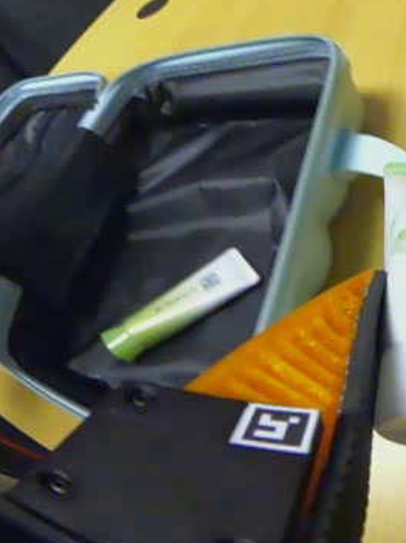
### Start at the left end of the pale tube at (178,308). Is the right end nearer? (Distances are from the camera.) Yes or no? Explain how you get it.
Ends: right (247,262); left (110,352)
Axis, left to right (right, down, forward): (0.78, -0.61, -0.14)
Result: Yes.

